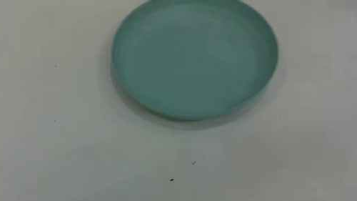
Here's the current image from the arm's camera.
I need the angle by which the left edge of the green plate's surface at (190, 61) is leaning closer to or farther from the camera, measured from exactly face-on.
5 deg closer to the camera.

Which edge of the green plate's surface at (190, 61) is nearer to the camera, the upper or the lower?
The lower edge.

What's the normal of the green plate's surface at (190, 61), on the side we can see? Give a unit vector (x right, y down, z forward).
(0.05, -0.57, -0.82)

